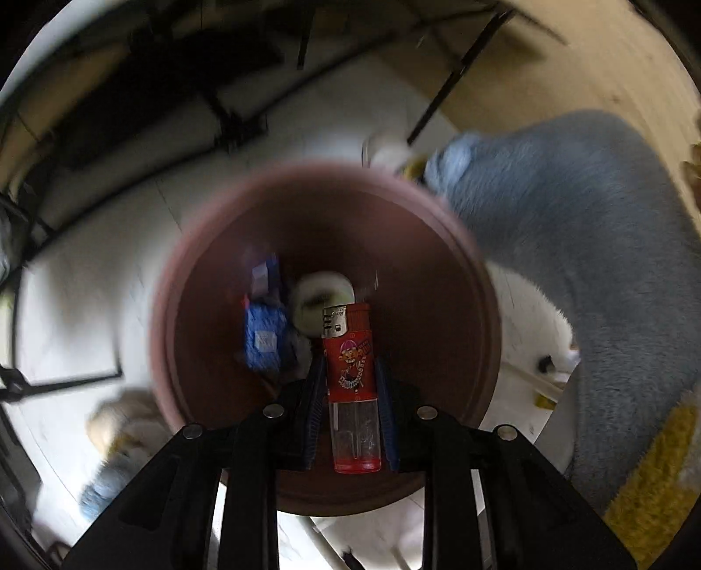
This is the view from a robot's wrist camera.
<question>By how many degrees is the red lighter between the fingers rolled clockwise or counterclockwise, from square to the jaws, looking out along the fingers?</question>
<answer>6° CCW</answer>
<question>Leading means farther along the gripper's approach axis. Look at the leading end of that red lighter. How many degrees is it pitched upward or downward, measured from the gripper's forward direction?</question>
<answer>56° up</answer>
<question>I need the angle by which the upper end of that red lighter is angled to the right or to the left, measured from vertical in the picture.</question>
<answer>5° left</answer>
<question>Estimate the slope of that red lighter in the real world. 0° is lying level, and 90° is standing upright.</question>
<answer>12°</answer>
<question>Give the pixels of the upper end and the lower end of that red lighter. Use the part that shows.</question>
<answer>345,303 and 359,473</answer>
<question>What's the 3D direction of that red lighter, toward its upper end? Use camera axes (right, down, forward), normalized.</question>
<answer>(-0.08, -0.93, 0.35)</answer>
